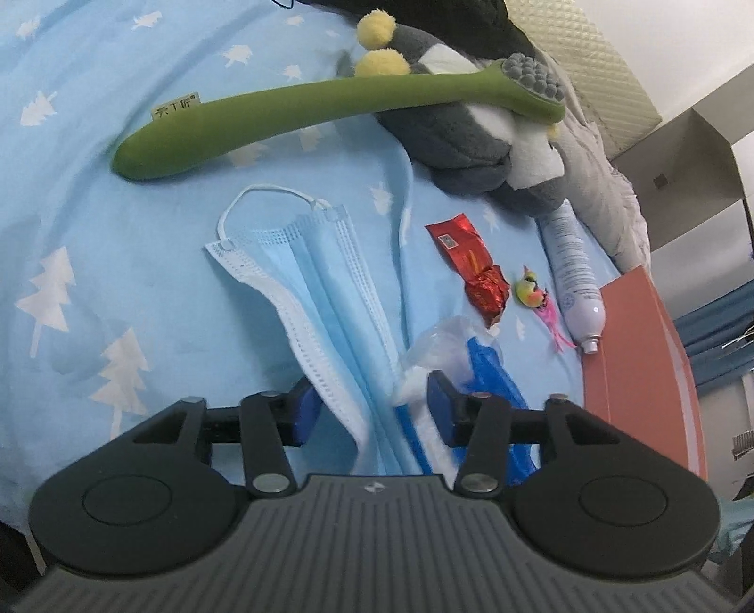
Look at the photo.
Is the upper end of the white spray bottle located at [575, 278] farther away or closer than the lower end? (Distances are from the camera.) Farther away.
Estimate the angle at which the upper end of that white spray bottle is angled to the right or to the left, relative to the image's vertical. 15° left.
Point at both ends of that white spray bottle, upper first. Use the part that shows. [552, 204] and [592, 353]
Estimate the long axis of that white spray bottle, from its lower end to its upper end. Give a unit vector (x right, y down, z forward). (0.01, -0.90, 0.43)
